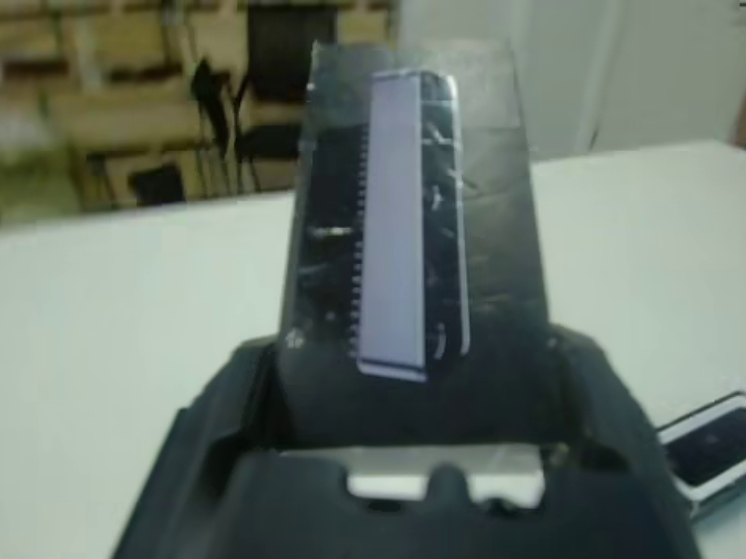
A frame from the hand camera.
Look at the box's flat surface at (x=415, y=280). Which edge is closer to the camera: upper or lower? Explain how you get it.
Normal (right, down, forward): x=-0.10, y=-0.54, z=-0.84
Result: Lower.
